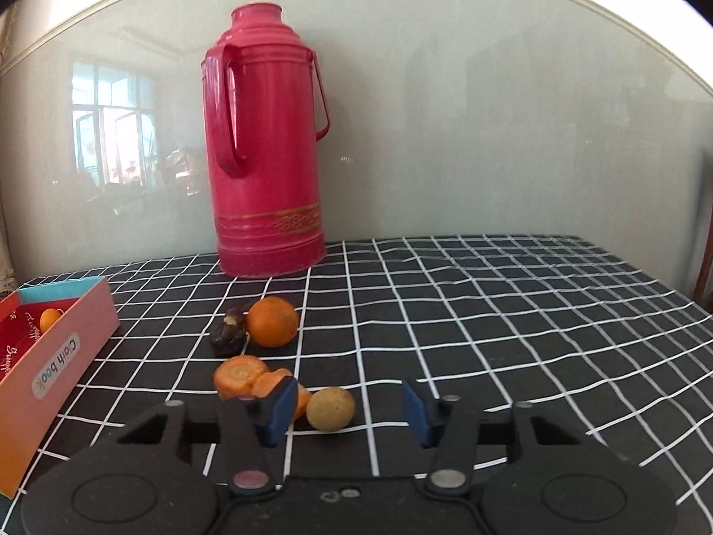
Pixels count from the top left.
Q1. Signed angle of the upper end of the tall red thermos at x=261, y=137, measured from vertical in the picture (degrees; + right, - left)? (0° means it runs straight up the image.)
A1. -1

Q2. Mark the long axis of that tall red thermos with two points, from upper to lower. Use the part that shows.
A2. x=263, y=1 and x=269, y=277

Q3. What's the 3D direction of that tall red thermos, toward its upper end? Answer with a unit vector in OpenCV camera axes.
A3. x=0.02, y=-0.93, z=-0.38

